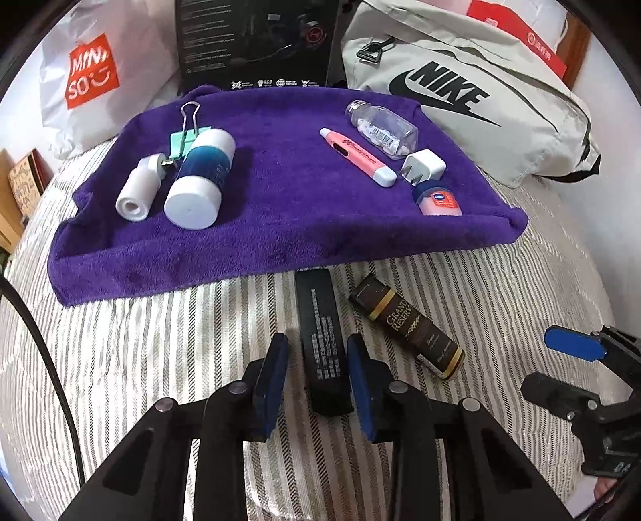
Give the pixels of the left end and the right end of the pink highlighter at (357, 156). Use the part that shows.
(320, 130) and (393, 184)
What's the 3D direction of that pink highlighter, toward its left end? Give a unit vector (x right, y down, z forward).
(-0.63, -0.71, 0.33)
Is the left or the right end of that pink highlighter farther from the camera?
Left
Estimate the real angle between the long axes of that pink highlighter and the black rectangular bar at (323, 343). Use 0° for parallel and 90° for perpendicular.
32°
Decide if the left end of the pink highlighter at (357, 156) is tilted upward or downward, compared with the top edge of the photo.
Up
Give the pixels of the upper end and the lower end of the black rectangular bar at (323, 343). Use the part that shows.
(314, 268) and (332, 417)
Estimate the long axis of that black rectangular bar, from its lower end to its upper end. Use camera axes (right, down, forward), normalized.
(-0.12, -0.86, 0.49)
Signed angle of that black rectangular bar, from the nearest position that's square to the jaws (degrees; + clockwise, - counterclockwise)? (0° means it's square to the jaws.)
-9
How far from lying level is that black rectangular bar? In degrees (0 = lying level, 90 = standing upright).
2°
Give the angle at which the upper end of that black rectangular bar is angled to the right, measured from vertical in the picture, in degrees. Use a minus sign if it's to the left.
-7
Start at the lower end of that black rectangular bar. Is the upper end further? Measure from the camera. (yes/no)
Yes
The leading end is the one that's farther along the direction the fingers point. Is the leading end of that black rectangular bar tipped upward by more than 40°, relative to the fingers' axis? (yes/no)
Yes
